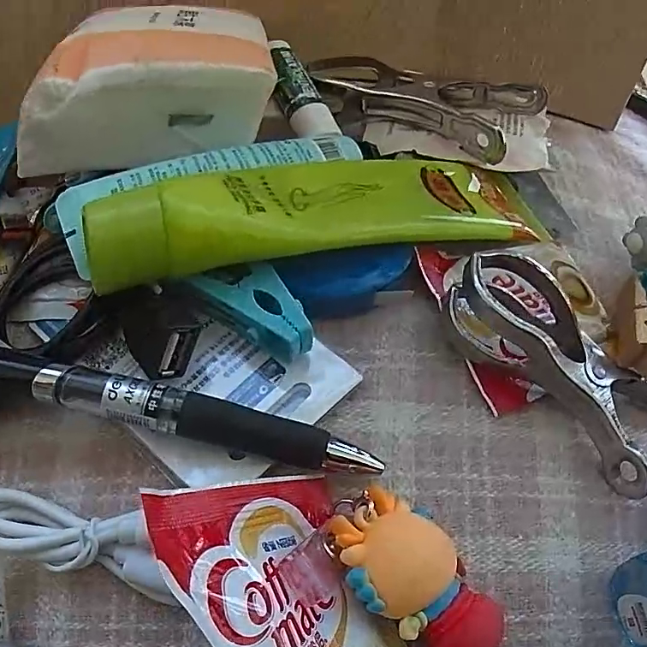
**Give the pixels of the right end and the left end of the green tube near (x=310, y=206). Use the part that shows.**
(x=540, y=205) and (x=85, y=255)

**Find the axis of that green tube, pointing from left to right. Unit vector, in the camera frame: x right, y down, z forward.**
x=0.85, y=-0.19, z=0.49

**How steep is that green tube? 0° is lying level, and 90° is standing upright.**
14 deg

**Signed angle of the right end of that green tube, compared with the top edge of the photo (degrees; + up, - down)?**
6

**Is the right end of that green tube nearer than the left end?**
nope

